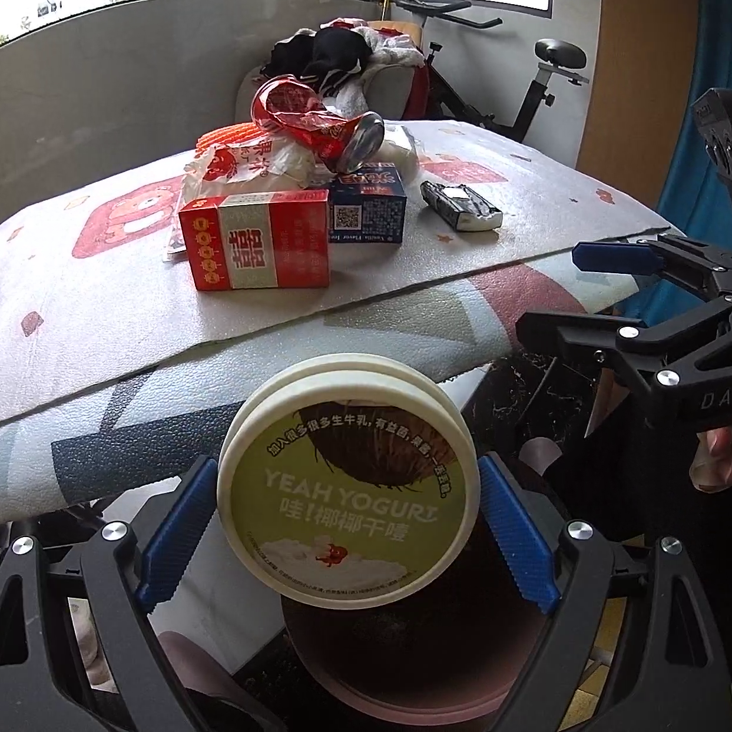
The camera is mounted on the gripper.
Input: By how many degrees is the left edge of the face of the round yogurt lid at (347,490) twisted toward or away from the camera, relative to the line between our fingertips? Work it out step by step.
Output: Normal (right, down, forward): x=0.09, y=0.13, z=-0.99
Line between the fingertips: x=1.00, y=0.01, z=0.07
Result: 1 degree toward
